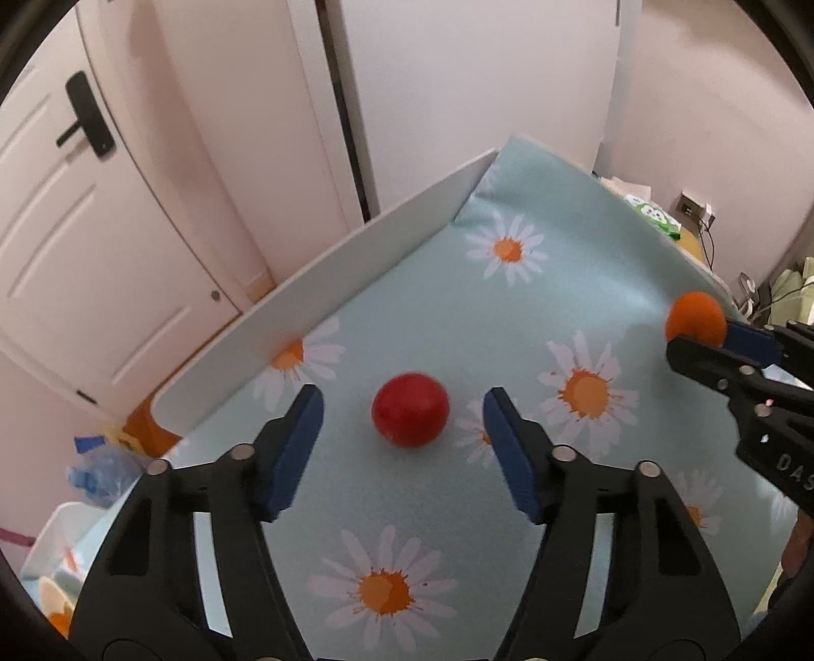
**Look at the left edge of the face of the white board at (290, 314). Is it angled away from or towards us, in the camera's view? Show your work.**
Normal (right, down, forward): x=0.67, y=0.54, z=-0.51
Result: Towards

